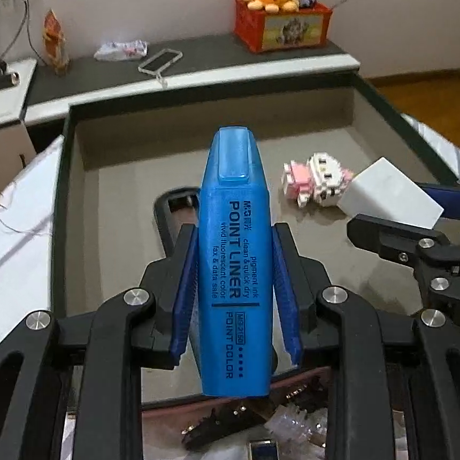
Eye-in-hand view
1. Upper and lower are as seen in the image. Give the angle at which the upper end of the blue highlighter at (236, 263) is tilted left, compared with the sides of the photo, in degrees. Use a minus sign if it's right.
1
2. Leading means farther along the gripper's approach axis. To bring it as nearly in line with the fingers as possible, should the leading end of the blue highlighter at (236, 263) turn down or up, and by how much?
turn it down by 43°
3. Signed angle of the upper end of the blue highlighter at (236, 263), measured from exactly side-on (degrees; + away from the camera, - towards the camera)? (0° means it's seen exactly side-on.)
14
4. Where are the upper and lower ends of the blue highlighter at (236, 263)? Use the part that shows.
(233, 126) and (238, 397)
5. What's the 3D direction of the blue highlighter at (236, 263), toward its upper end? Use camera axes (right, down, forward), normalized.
[-0.01, -0.95, 0.31]
